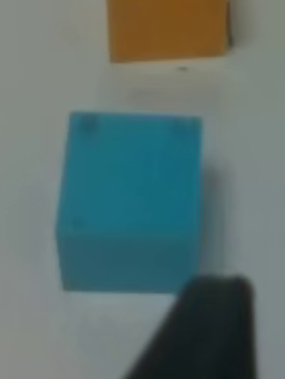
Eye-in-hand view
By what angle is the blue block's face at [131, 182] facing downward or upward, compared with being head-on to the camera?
Up by 29°.
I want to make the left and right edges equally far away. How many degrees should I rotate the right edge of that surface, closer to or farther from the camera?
Turn it farther from the camera by 1°.
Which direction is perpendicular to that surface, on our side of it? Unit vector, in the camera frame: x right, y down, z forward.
[-0.02, -0.48, -0.88]
